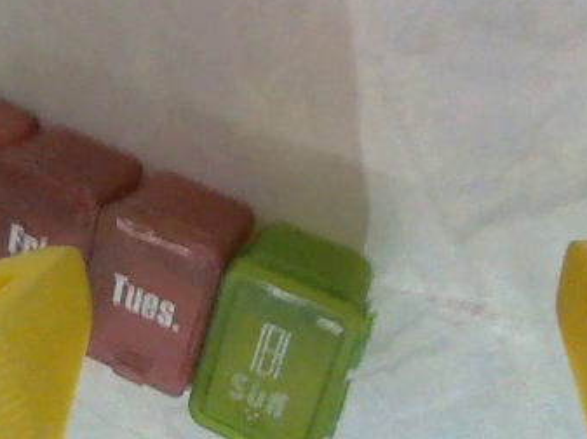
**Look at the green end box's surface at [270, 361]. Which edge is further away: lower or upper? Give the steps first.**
Normal (right, down, forward): (-0.28, 0.46, -0.84)
Result: lower

